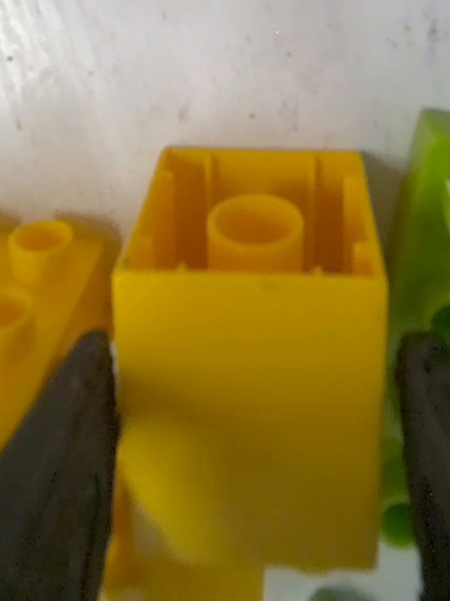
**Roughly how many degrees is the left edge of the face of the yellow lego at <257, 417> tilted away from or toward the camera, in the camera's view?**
2° away from the camera

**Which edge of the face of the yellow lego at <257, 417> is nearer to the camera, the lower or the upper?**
the upper edge

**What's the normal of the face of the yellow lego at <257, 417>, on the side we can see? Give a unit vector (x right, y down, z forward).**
[-0.07, 0.55, -0.83]

